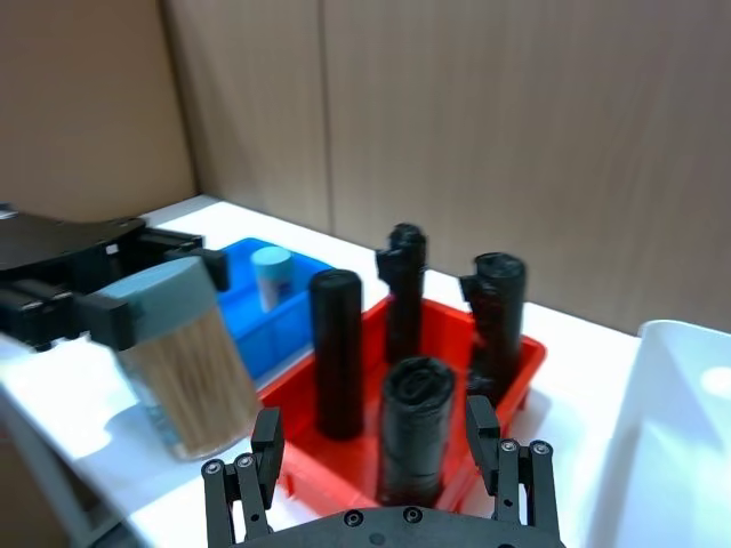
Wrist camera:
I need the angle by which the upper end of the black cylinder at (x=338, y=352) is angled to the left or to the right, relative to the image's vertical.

1 deg to the left.

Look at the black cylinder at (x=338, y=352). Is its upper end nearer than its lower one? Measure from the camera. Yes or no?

Yes.

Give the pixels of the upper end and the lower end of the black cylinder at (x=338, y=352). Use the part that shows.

(x=336, y=269) and (x=341, y=439)

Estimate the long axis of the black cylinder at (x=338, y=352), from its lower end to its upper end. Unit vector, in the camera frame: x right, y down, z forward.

x=0.01, y=-0.89, z=-0.46

